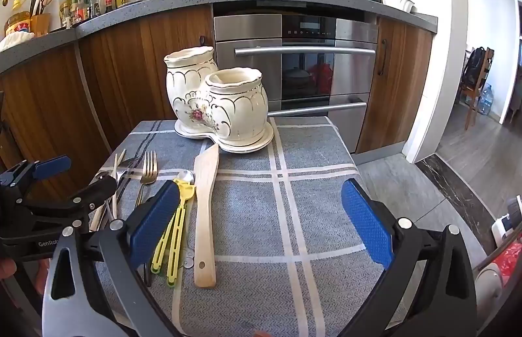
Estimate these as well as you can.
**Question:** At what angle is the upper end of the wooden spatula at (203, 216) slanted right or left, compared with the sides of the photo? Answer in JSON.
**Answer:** {"direction": "none", "degrees": 0}

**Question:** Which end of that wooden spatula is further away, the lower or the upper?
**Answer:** The upper end

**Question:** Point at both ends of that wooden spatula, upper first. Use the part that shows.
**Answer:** (206, 143) and (206, 287)

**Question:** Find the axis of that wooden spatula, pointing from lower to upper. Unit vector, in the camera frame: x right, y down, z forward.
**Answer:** (-0.18, -0.68, 0.71)

